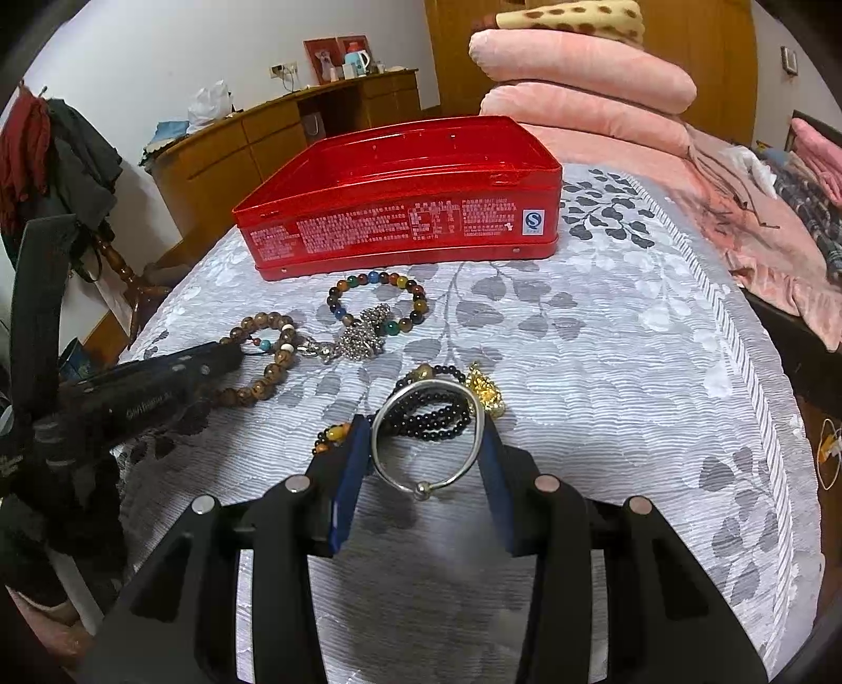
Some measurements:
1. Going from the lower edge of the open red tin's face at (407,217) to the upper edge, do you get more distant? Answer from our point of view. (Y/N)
N
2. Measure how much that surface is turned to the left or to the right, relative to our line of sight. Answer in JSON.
{"direction": "left", "degrees": 7}
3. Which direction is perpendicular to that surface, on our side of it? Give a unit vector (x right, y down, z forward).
x=-0.07, y=0.74, z=-0.67
